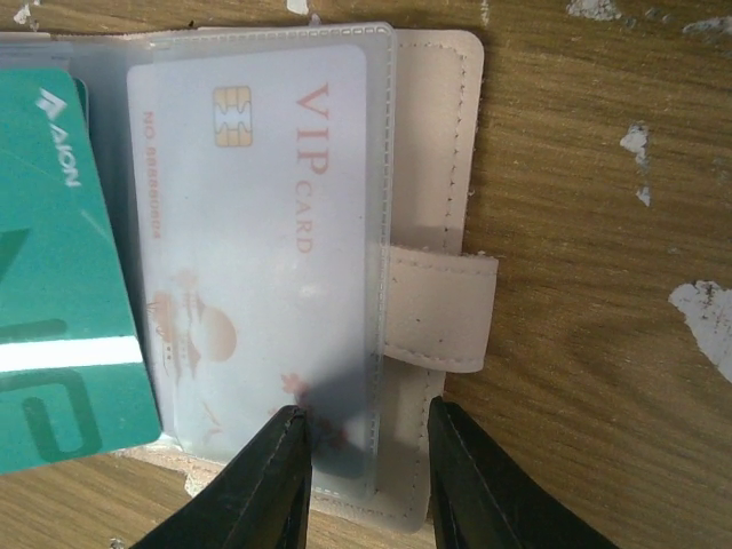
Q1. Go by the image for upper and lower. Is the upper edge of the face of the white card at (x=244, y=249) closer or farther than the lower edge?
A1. Closer

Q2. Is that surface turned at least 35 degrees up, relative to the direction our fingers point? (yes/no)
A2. No

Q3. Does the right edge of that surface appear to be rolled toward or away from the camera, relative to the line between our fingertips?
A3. Toward

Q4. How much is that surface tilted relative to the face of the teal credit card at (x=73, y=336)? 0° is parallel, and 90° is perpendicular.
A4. 29 degrees

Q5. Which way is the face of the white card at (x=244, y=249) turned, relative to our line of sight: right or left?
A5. Left

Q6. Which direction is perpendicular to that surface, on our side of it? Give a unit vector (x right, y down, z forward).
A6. (-0.28, 0.21, -0.94)

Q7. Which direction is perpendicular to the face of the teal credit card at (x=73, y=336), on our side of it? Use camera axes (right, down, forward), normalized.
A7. (0.22, 0.26, -0.94)

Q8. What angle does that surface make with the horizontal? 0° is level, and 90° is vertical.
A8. 29 degrees

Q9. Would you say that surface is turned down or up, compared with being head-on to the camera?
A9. Down

